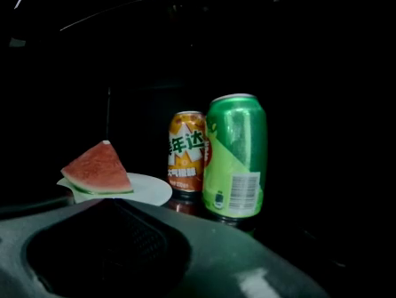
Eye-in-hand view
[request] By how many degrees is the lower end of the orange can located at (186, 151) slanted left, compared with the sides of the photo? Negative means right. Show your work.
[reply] Ends: lower (183, 192); upper (186, 111)
Result: 2
